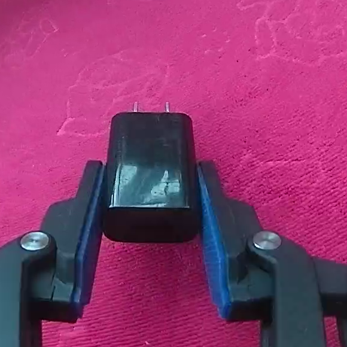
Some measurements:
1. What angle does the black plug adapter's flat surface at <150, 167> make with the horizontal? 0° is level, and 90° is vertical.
22°
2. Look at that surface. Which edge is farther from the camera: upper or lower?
The upper edge
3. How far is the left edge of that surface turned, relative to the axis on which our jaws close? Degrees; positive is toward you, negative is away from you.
-2
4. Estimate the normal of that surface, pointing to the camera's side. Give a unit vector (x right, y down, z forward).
(0.01, -0.62, -0.78)
